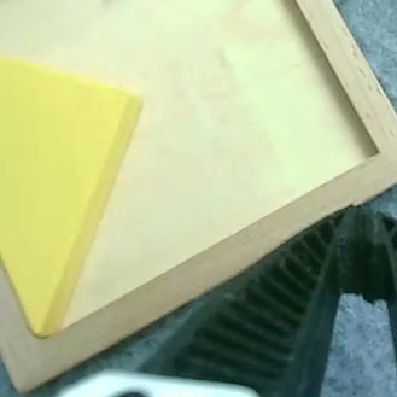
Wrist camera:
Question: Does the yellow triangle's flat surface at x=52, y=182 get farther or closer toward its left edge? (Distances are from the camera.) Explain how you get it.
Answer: Normal (right, down, forward): x=-0.31, y=-0.02, z=-0.95
Result: farther

